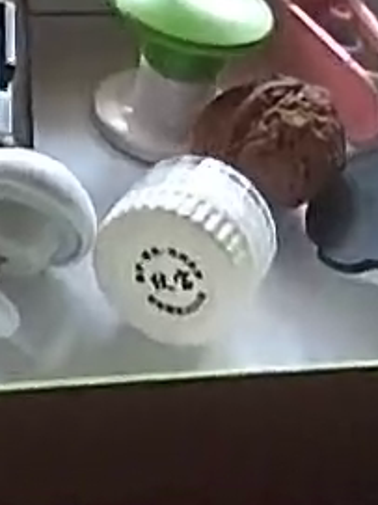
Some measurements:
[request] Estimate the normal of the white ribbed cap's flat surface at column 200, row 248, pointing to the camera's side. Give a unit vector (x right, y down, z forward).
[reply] x=-0.29, y=0.38, z=-0.88
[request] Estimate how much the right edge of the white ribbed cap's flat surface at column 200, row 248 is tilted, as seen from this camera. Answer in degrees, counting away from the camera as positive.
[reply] -18
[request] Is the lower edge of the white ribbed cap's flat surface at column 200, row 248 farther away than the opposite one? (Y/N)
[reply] Y
